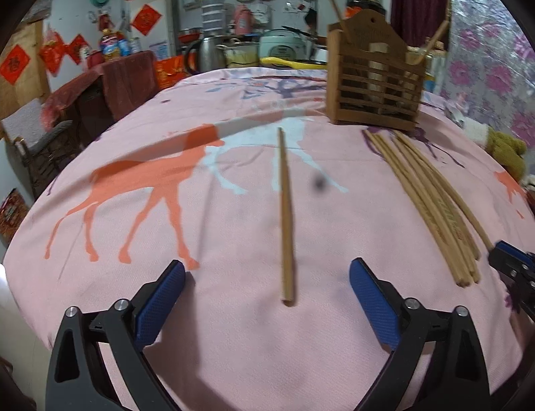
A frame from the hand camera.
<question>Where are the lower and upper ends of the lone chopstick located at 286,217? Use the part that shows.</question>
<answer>289,306 and 281,127</answer>
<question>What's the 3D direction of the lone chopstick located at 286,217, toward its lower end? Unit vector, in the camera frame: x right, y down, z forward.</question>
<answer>x=-0.03, y=0.71, z=-0.70</answer>
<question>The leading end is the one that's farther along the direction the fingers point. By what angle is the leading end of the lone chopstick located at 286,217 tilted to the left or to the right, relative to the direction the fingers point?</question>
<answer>Right by 2°.</answer>
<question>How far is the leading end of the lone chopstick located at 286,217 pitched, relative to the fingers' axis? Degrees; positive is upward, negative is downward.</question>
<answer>30</answer>
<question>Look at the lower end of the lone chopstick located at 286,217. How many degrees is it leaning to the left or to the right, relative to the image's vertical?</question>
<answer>Right by 2°.</answer>
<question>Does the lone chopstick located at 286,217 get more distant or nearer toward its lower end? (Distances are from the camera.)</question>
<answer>Nearer.</answer>
